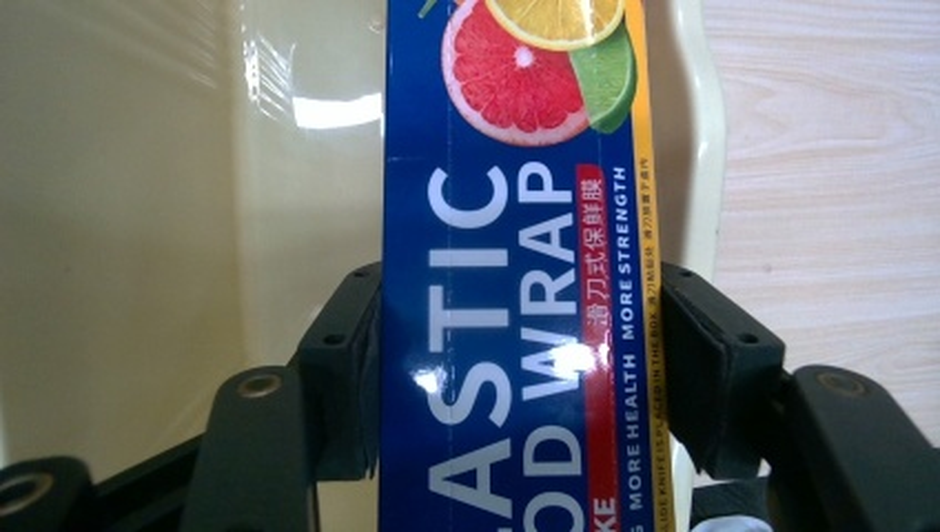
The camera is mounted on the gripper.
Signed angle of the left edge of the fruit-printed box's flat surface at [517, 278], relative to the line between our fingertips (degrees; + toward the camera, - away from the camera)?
1

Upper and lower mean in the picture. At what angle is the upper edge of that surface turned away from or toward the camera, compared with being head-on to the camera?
6° away from the camera

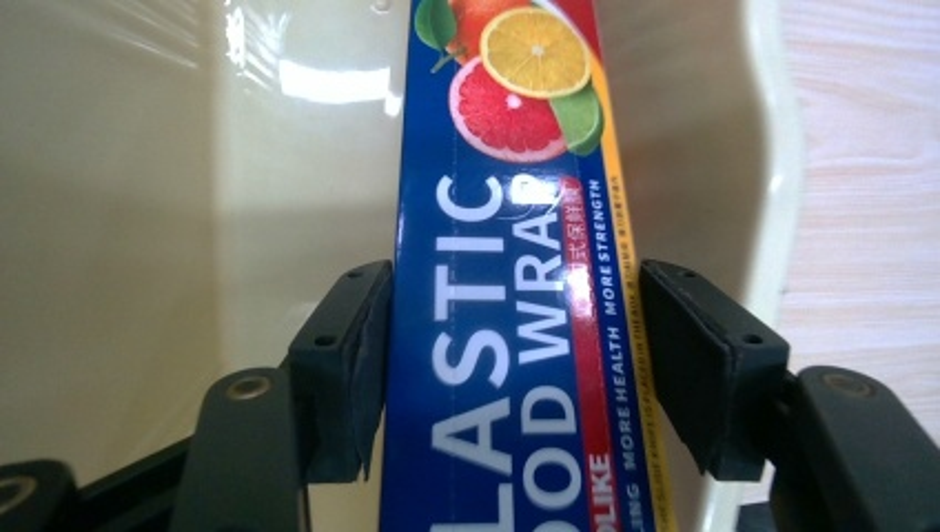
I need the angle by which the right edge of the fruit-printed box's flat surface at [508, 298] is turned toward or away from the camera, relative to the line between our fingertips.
4° away from the camera

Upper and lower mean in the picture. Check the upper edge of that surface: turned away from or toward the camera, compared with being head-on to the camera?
Away from the camera

